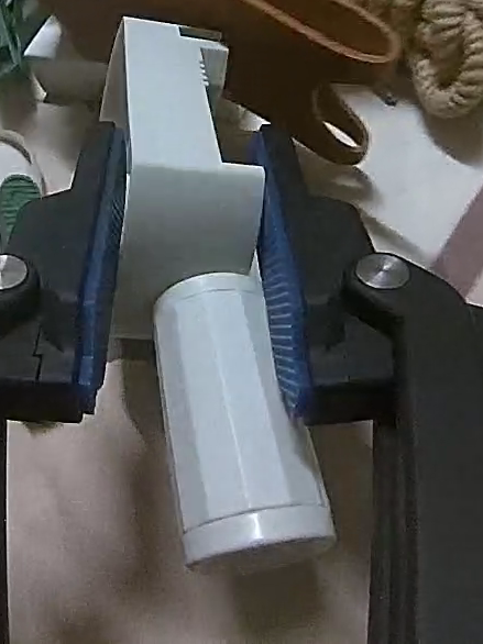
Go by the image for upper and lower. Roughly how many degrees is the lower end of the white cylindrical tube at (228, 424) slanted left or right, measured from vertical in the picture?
13 degrees right
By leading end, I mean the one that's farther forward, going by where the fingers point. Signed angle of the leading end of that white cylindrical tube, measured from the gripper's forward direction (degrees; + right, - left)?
-8
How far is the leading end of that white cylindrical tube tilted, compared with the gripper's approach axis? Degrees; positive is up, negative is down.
4
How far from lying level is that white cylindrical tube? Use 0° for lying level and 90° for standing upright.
16 degrees
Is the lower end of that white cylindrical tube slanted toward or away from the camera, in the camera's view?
toward
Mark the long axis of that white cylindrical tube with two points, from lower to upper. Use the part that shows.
(261, 568) and (196, 276)
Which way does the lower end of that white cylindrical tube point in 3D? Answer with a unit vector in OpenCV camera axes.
(0.19, 0.74, -0.65)
